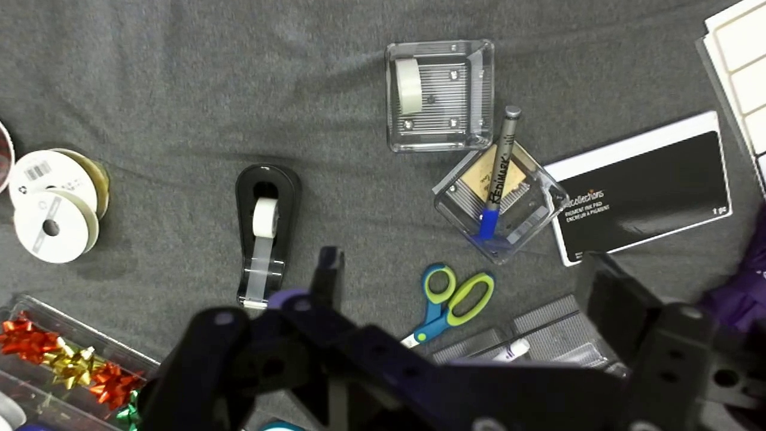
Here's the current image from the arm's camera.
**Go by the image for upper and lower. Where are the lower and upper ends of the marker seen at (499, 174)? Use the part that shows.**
(485, 240) and (514, 106)

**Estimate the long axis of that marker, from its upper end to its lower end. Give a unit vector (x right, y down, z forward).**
(0.03, 0.69, 0.73)

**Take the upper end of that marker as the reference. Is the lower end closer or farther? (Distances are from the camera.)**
Farther

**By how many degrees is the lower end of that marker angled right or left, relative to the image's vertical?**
Left by 12 degrees

